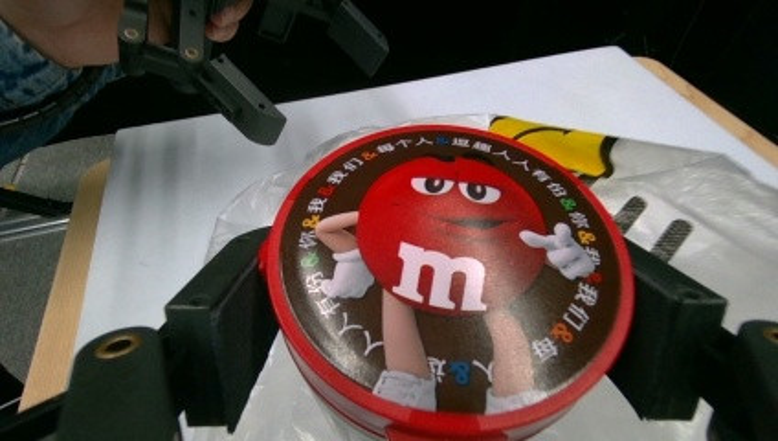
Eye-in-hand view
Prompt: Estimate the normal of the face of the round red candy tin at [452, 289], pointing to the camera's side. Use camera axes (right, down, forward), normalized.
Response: (0.02, -0.61, -0.79)

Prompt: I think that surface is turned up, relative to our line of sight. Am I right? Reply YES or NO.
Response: YES

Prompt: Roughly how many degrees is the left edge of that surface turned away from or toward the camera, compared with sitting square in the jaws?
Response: toward by 1°

